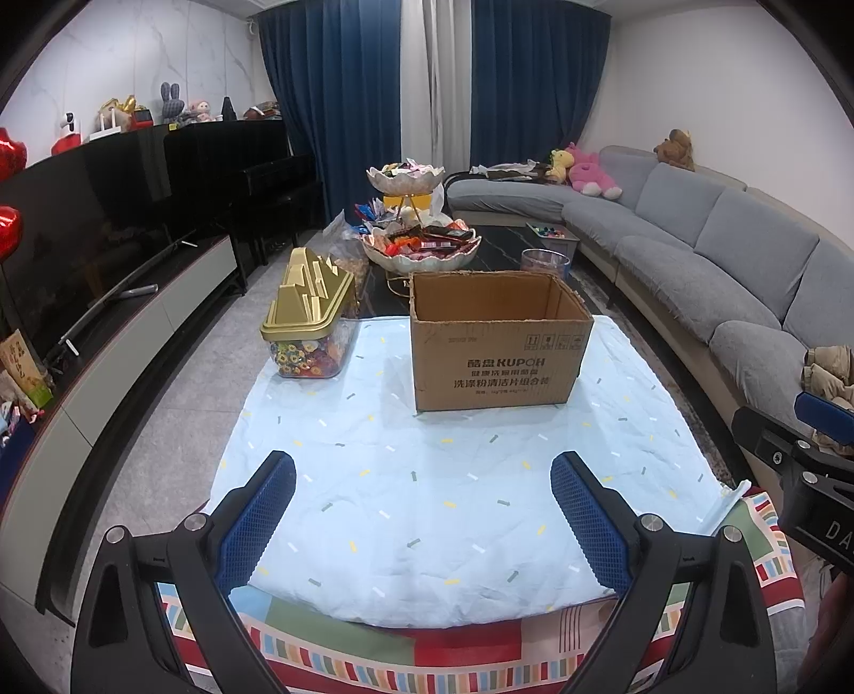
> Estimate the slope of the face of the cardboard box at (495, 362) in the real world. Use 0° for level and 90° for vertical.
89°
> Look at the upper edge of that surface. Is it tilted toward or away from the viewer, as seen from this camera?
Toward
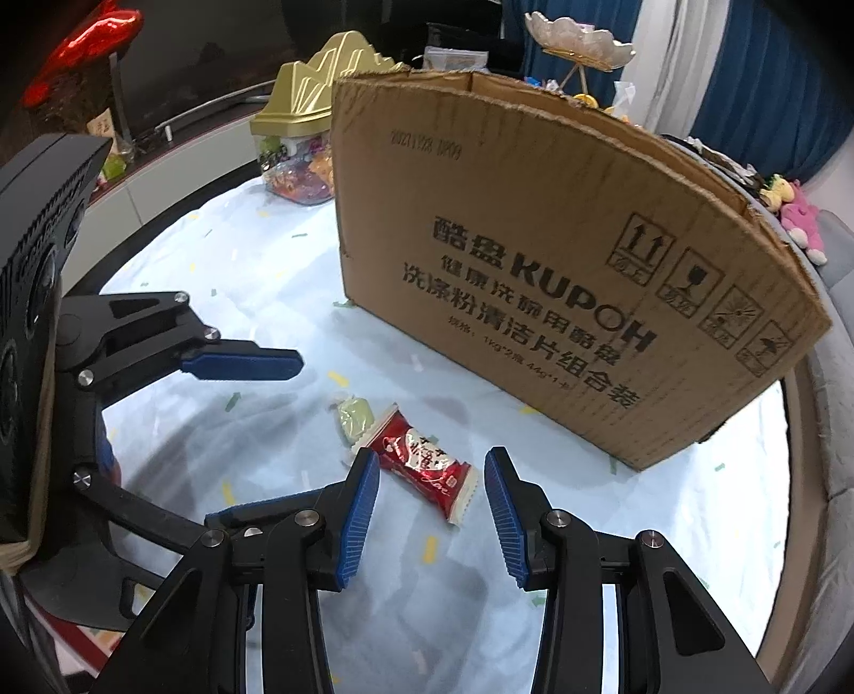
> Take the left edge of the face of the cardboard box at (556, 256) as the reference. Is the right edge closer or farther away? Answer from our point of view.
Closer
